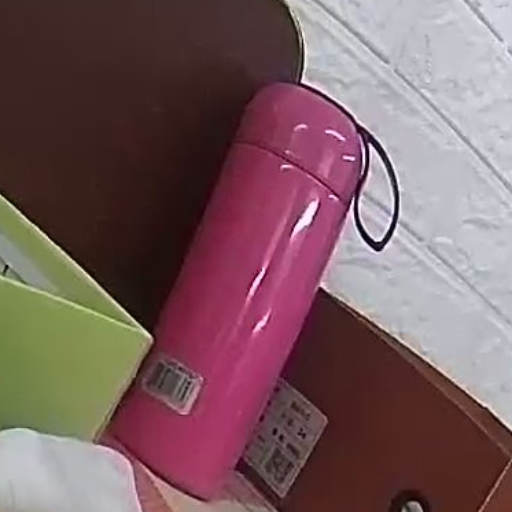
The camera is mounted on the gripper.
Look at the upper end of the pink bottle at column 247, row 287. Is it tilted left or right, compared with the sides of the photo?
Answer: right
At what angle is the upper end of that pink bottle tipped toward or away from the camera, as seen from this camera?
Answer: 7 deg away
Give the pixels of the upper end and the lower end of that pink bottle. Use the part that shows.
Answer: column 303, row 87 and column 173, row 484
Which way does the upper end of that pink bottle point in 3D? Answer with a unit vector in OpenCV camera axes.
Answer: [0.37, -0.92, 0.14]
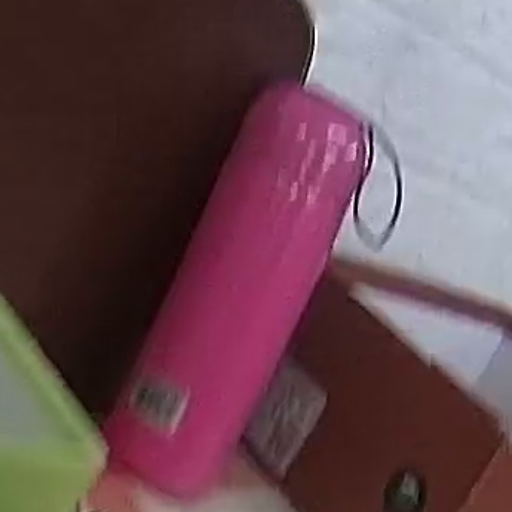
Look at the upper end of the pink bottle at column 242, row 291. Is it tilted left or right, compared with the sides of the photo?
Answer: right
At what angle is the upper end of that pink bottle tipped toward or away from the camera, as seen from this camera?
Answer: 4 deg toward
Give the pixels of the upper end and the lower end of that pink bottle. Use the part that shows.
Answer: column 332, row 98 and column 142, row 479
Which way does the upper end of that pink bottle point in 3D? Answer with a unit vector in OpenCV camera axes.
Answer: [0.46, -0.89, -0.03]
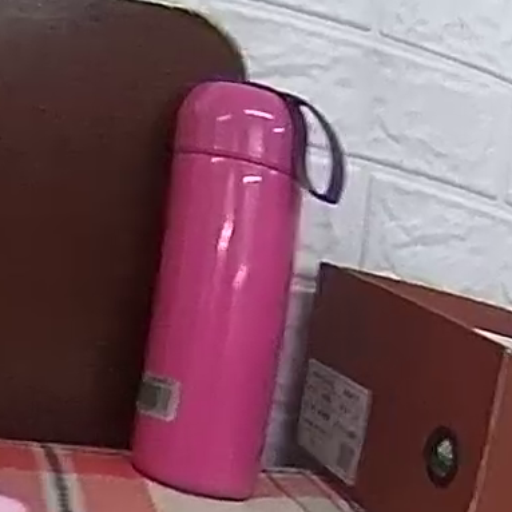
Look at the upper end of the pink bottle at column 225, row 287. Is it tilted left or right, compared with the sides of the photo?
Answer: right
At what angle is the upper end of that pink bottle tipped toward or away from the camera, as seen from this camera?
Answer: 4 deg away
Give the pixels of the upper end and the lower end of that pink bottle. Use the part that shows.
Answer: column 248, row 83 and column 188, row 491
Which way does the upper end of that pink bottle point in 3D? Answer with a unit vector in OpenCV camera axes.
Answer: [0.19, -0.98, 0.11]
